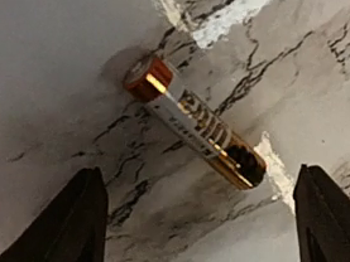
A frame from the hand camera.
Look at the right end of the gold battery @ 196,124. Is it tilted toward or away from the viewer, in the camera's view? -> Away from the viewer.
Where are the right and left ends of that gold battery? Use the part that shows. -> 259,183 and 135,63
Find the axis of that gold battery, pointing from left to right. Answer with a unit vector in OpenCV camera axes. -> [0.64, 0.61, 0.47]
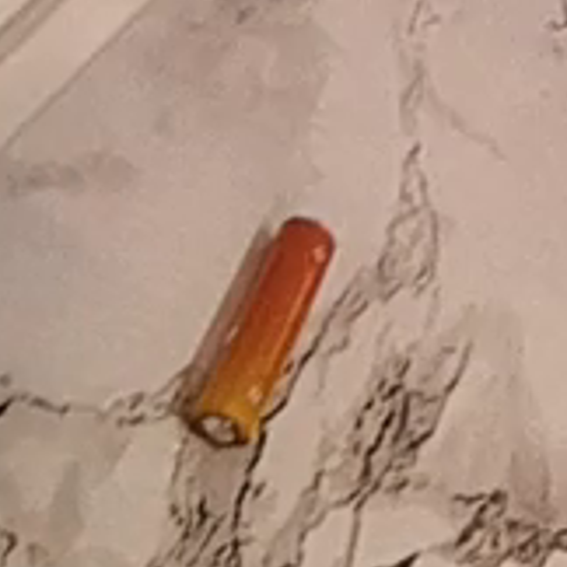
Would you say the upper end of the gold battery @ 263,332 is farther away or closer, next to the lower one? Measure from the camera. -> Farther away.
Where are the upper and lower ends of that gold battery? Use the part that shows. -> 311,220 and 211,441
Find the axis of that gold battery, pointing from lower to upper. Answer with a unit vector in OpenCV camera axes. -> [0.33, -0.71, 0.62]
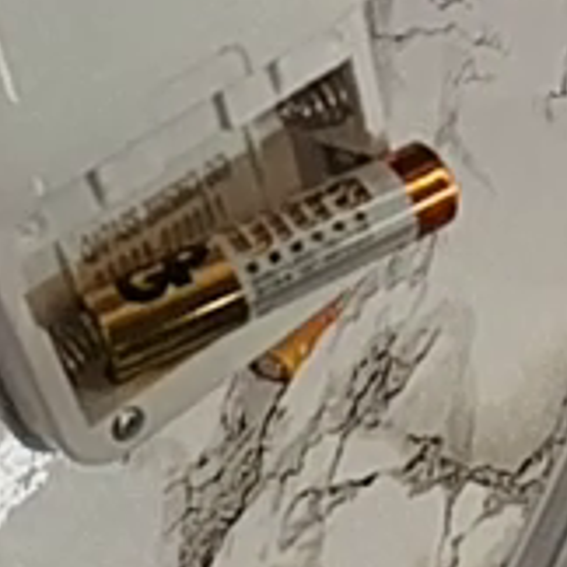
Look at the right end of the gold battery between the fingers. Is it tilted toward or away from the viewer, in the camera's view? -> Away from the viewer.
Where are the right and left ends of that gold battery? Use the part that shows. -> 453,177 and 66,355
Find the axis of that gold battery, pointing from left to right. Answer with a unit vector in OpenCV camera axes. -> [0.87, -0.41, 0.28]
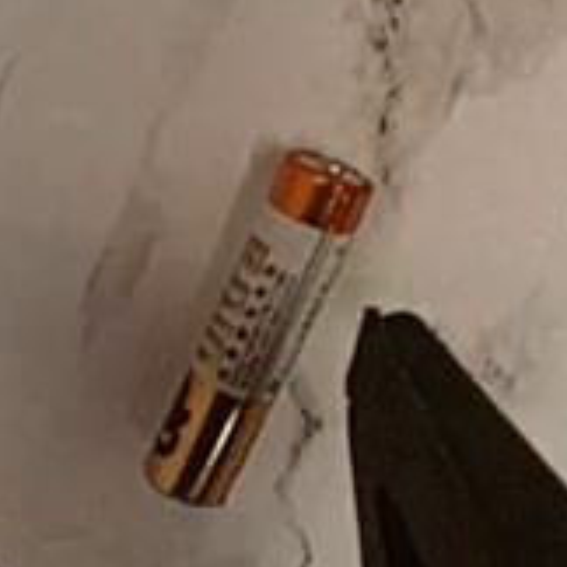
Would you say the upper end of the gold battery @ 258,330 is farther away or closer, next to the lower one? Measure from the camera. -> Closer.
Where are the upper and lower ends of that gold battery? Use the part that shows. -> 334,159 and 176,500
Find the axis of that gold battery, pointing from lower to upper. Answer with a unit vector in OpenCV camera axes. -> [0.38, -0.89, -0.24]
